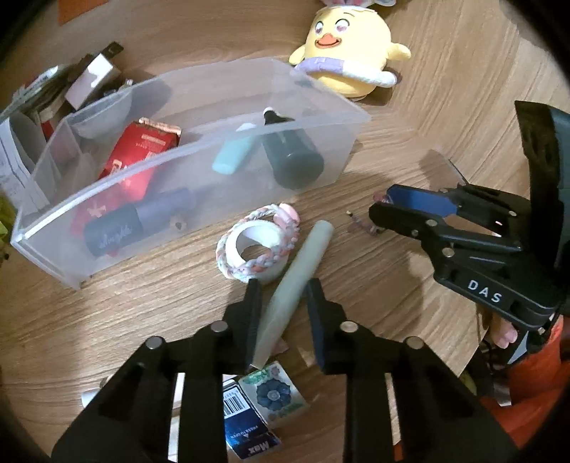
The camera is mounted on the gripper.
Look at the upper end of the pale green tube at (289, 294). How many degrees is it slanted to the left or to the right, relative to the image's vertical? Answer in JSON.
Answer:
{"direction": "right", "degrees": 28}
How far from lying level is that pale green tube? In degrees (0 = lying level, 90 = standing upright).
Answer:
4°
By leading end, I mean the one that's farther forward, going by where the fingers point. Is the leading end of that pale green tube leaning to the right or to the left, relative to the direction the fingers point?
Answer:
right
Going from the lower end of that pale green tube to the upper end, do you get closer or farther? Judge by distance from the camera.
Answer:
farther
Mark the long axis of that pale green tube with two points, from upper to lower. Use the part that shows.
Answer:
(326, 221) and (251, 364)
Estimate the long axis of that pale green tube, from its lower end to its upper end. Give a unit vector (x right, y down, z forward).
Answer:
(0.44, -0.70, 0.57)
